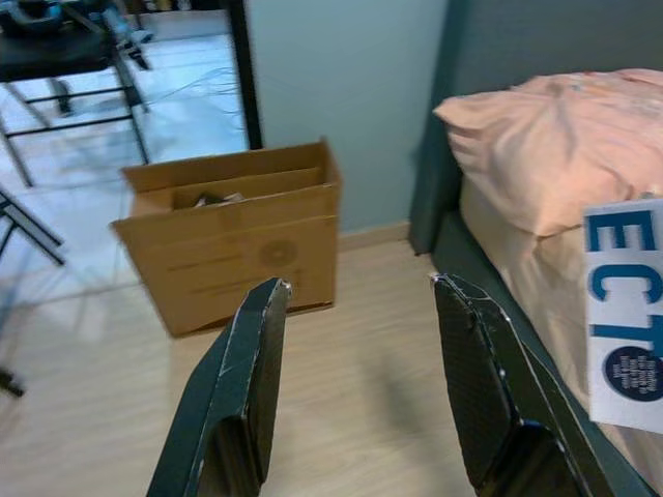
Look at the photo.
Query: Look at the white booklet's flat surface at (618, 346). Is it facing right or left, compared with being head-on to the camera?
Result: left
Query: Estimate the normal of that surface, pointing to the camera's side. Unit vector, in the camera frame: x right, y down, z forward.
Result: x=-0.77, y=-0.08, z=-0.63
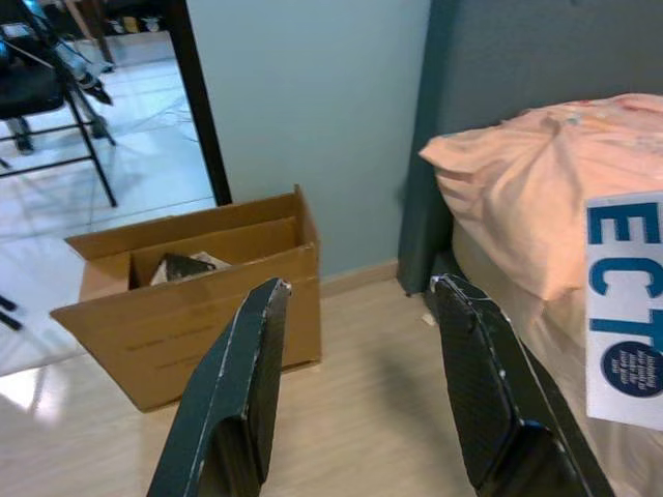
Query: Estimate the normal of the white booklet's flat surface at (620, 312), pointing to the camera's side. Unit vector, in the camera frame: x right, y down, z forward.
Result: x=-0.69, y=-0.11, z=-0.72
